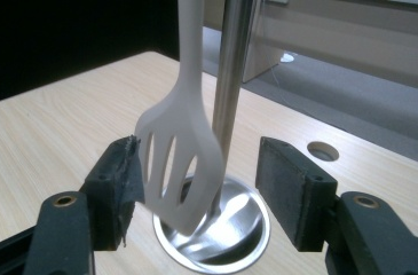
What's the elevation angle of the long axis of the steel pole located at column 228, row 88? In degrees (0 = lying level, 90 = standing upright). 84°
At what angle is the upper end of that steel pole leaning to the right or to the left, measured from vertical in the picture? Right by 6°
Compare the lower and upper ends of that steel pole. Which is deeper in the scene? Lower
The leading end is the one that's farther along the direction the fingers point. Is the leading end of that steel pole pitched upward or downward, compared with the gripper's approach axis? Down
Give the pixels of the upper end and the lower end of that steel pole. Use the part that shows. column 237, row 0 and column 219, row 167
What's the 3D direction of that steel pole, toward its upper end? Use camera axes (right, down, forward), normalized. x=0.05, y=-0.81, z=-0.58
